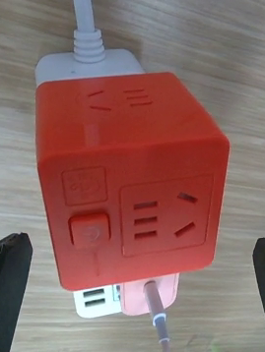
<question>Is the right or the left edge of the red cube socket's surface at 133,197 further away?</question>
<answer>right</answer>
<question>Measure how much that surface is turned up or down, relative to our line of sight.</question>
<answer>36 degrees down</answer>
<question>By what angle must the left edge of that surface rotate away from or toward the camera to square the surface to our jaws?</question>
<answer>turn it 13 degrees away from the camera</answer>
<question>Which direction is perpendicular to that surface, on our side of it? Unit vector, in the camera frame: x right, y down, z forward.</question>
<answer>[0.20, 0.53, -0.82]</answer>
